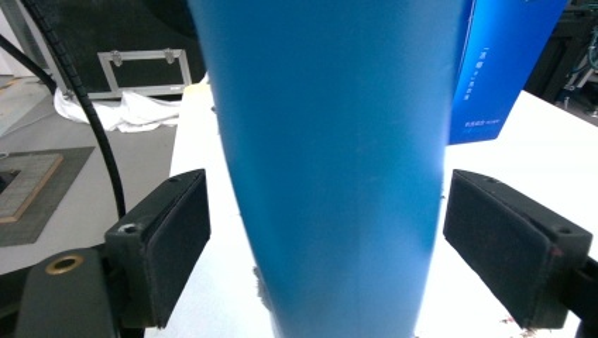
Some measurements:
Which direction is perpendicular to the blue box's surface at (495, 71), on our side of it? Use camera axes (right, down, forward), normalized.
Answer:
[0.21, 0.62, -0.76]
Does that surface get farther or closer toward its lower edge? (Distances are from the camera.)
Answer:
Farther
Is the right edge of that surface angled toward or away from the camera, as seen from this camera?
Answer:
Away from the camera
